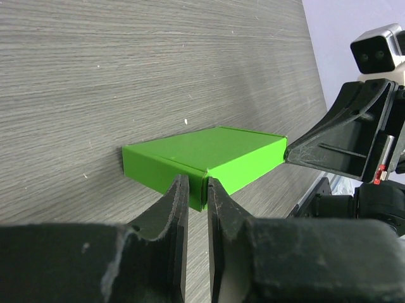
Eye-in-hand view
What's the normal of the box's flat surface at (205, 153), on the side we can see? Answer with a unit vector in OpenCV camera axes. x=0.02, y=-0.96, z=-0.29
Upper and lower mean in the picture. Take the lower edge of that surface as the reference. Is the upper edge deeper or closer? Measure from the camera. Deeper.
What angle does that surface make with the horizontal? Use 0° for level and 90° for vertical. 70 deg.
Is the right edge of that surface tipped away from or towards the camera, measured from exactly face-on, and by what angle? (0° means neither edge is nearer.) 5 deg away from the camera.
